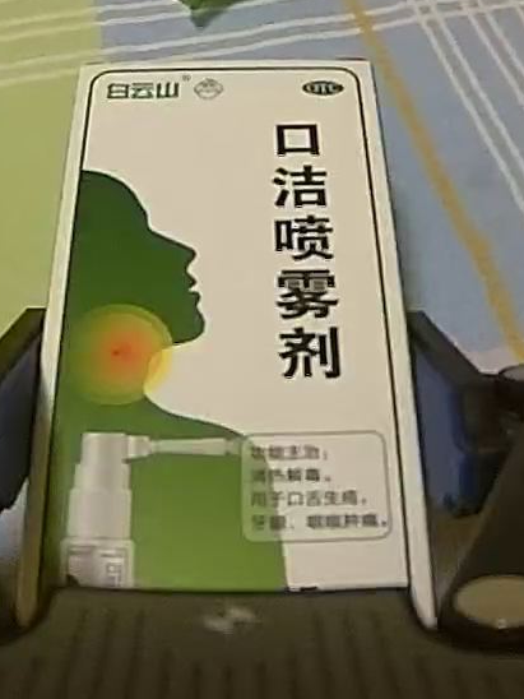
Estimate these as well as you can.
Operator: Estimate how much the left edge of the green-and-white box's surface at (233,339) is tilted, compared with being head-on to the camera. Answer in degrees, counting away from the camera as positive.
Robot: 1
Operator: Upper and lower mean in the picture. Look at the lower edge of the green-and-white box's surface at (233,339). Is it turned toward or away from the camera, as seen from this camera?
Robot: Toward
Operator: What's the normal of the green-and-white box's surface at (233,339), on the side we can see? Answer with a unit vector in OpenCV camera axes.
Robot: [0.01, -0.46, -0.89]
